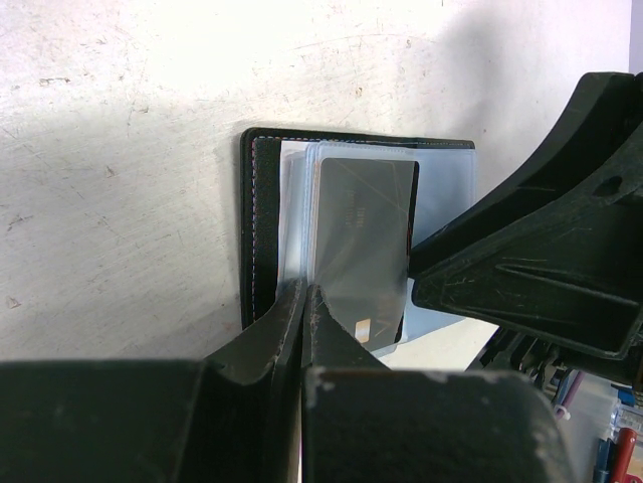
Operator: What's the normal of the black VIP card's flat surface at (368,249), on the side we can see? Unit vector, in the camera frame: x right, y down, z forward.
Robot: (0.61, 0.21, -0.76)
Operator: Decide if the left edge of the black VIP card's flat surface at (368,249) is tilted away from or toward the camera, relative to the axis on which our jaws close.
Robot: toward the camera
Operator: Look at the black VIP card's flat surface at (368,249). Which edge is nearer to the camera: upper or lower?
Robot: the upper edge
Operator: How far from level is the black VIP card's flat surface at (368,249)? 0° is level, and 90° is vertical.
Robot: 7 degrees
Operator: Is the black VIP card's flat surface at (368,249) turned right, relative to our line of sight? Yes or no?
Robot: yes
